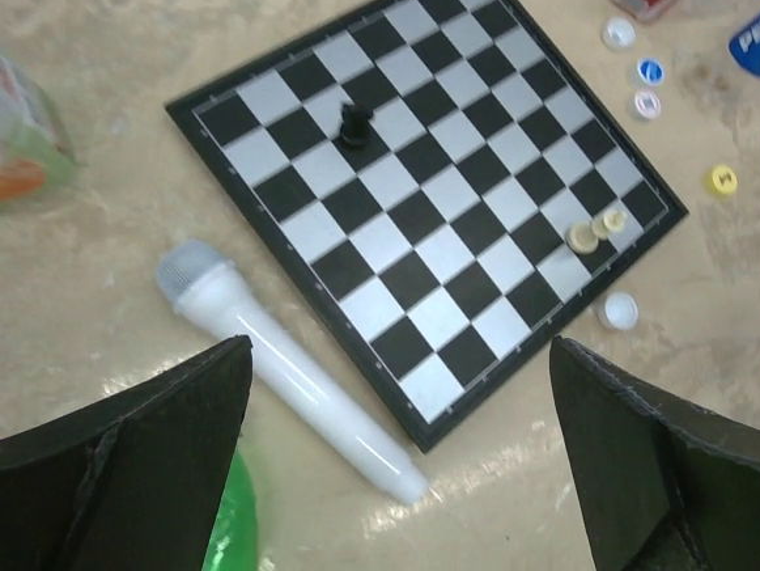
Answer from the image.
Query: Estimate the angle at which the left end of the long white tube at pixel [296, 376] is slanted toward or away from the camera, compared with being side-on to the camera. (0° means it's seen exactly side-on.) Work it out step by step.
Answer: Ends: left [171, 251]; right [420, 498]
Axis, right to left (right, down, forward): x=-0.70, y=-0.72, z=-0.05
Result: Toward the camera by 4 degrees
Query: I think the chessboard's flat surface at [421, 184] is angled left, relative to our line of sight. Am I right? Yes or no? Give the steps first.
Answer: Normal (right, down, forward): x=0.14, y=-0.19, z=-0.97
Result: No
